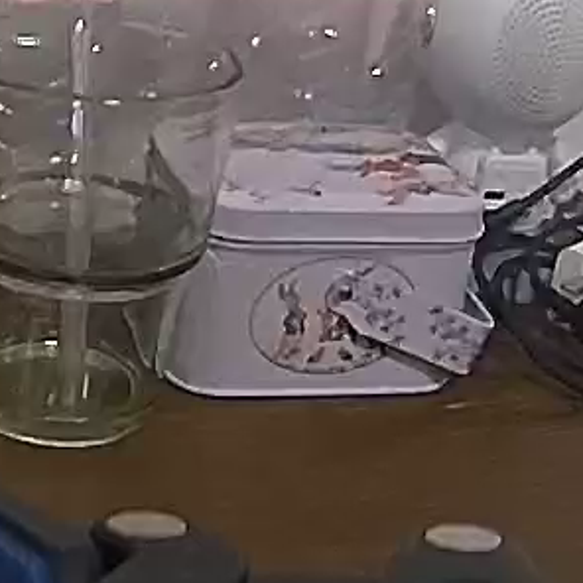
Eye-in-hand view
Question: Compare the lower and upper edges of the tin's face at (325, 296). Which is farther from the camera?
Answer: Lower

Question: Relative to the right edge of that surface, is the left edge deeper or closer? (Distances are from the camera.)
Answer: Closer

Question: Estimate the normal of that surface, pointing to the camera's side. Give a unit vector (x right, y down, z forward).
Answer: [0.30, 0.32, -0.90]

